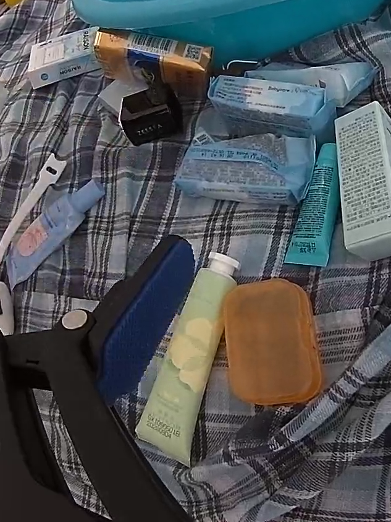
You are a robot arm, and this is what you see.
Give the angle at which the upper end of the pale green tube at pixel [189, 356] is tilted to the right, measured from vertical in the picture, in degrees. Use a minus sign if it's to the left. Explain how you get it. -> Ends: upper [222, 253]; lower [161, 457]
Result: 17
